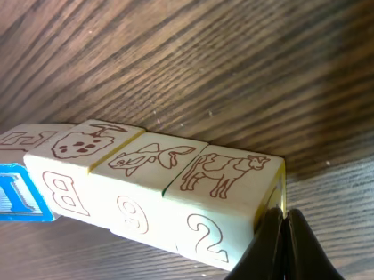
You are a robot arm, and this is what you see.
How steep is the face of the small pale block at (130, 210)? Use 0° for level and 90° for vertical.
3 degrees
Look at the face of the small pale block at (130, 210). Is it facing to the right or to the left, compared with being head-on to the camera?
to the left
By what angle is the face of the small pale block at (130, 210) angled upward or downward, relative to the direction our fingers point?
0 degrees
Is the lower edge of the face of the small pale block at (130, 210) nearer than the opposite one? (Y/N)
N
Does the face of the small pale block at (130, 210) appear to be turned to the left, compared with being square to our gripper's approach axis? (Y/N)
Y
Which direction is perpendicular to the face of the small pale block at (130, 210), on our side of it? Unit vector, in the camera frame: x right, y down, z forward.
(-0.57, 0.45, -0.69)
